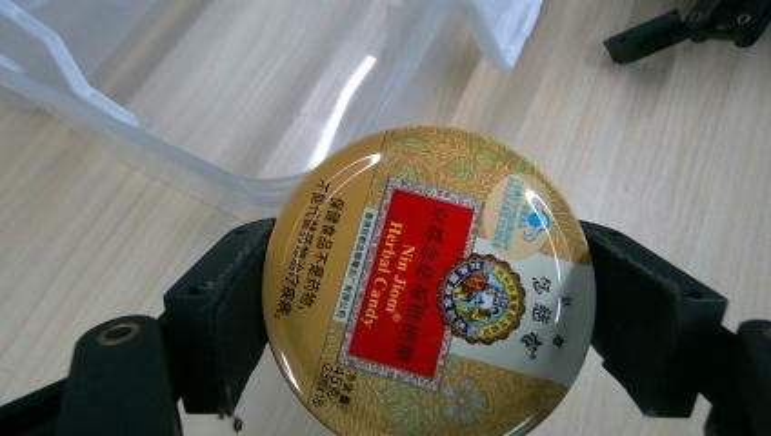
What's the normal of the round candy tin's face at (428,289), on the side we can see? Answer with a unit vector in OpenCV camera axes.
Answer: x=-0.02, y=-0.11, z=-0.99
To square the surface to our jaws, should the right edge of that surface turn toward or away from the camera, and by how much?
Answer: Turn it 1 degree away from the camera.
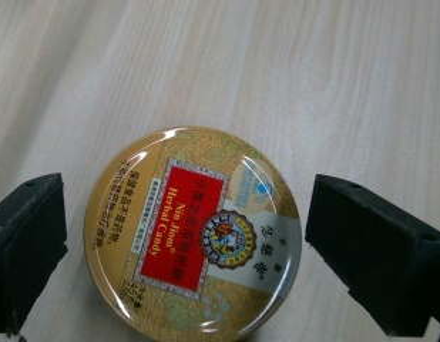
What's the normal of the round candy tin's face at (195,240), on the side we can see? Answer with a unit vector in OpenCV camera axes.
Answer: x=0.21, y=-0.25, z=-0.95
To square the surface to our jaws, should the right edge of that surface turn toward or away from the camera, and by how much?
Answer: Turn it 1 degree toward the camera.
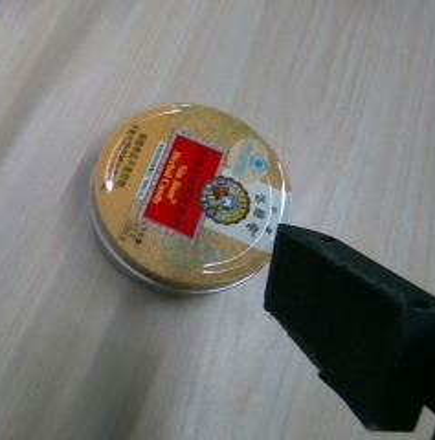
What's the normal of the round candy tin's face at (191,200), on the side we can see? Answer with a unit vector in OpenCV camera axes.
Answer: x=0.35, y=-0.36, z=-0.87
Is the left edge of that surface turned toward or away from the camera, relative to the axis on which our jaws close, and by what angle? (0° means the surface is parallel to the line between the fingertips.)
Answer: 3 degrees toward the camera.
